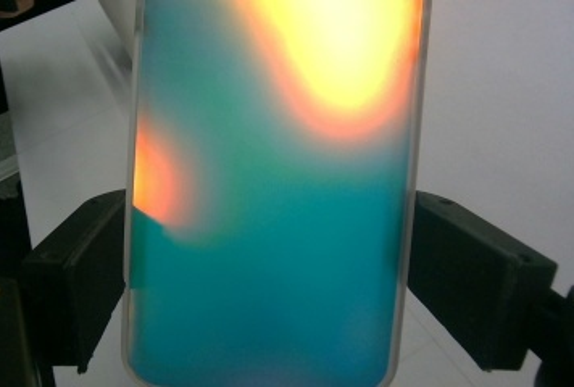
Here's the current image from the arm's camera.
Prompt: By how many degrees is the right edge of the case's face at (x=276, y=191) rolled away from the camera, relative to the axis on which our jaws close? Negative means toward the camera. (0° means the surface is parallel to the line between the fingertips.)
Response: -1

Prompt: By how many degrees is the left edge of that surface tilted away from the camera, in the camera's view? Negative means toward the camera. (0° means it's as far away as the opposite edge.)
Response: -7

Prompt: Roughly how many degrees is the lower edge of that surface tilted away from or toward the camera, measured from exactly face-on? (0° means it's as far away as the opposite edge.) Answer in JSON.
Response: {"direction": "away", "degrees": 5}

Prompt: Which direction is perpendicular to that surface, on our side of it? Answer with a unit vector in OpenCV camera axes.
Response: (0.15, 0.10, -0.98)

